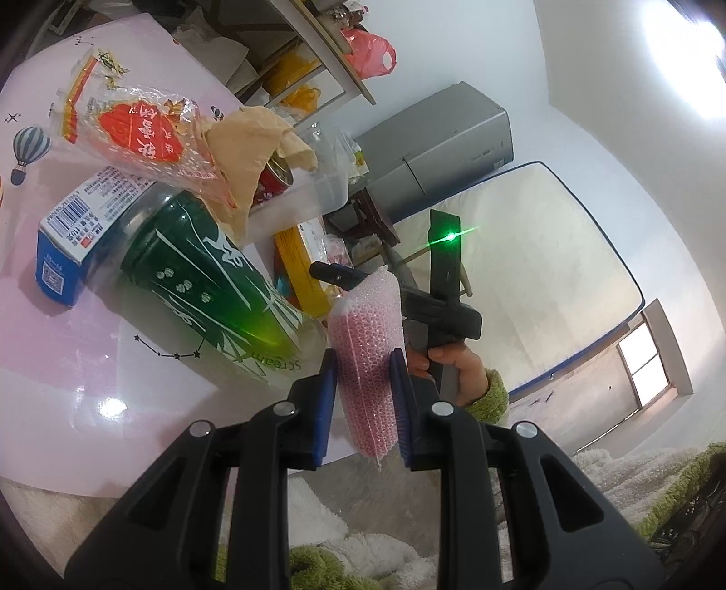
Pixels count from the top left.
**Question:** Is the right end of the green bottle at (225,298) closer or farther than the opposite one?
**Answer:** Farther.

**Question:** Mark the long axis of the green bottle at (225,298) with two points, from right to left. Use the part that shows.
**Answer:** (312,376) and (147,212)

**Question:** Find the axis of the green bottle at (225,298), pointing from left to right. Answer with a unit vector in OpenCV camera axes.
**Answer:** [0.50, 0.66, 0.56]

